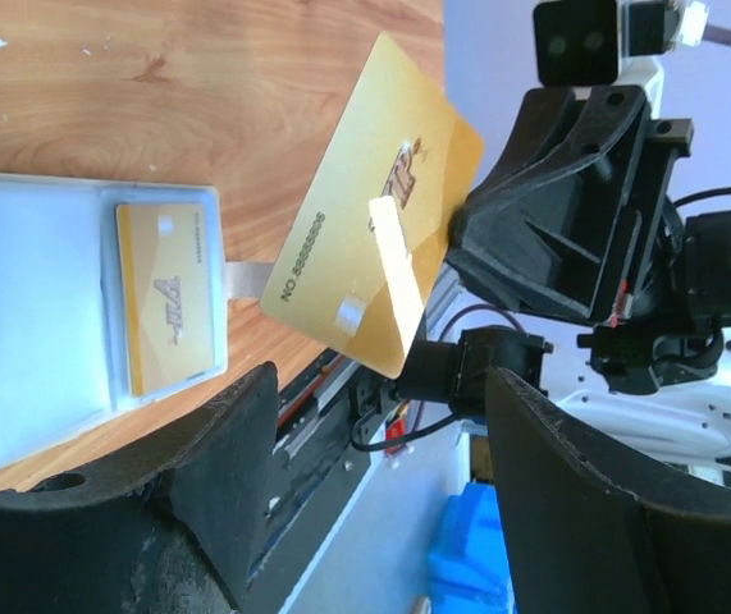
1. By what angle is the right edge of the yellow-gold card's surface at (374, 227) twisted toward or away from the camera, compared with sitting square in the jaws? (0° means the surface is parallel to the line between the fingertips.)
40 degrees away from the camera
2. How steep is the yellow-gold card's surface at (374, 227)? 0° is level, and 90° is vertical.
28 degrees
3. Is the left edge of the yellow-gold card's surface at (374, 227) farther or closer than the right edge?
closer
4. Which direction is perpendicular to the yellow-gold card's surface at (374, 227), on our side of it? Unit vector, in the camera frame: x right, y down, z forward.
[0.62, 0.08, -0.78]
